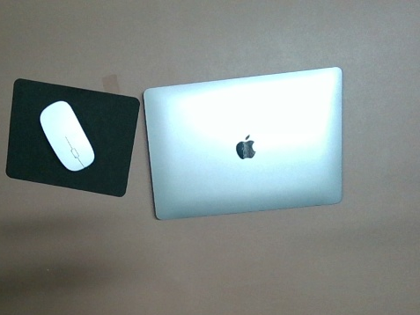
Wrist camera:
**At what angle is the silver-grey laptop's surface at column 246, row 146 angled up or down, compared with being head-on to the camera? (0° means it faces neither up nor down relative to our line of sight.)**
0°

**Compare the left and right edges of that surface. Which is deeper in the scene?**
right

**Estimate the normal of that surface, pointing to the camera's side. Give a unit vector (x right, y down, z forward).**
(0.14, 0.03, -0.99)

